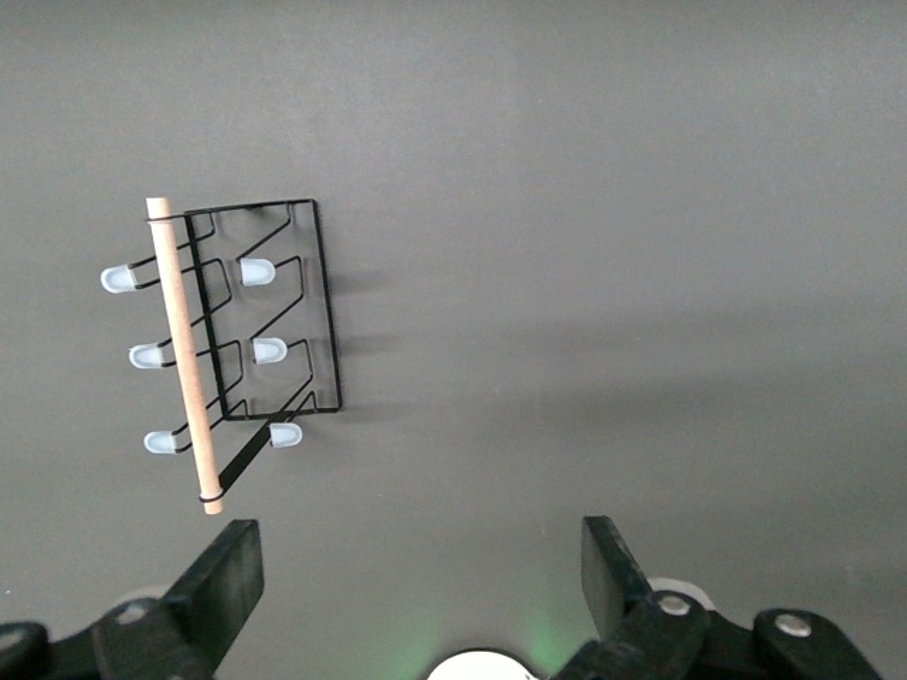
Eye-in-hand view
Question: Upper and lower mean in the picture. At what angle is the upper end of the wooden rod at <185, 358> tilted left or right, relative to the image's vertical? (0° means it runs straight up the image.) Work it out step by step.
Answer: Ends: upper <155, 197>; lower <216, 513>
Result: 11° left.

